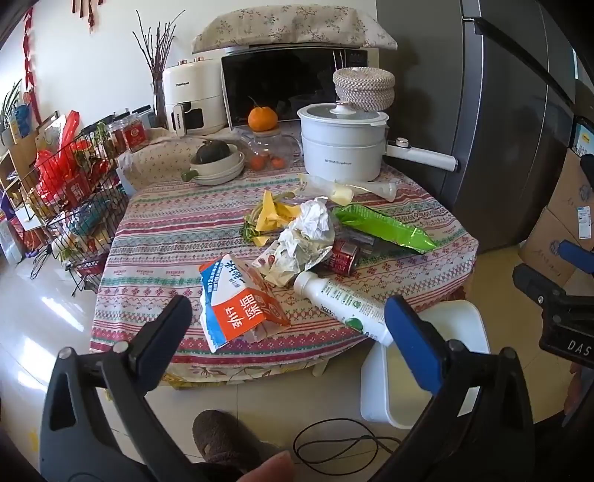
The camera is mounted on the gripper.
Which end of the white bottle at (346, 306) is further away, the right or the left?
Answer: the left end
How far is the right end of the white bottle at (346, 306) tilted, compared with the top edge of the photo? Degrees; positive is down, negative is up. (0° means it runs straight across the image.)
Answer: 31
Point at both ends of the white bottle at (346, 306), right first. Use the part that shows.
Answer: (396, 336) and (297, 275)
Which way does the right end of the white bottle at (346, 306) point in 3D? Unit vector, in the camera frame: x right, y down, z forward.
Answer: [0.76, 0.42, -0.50]
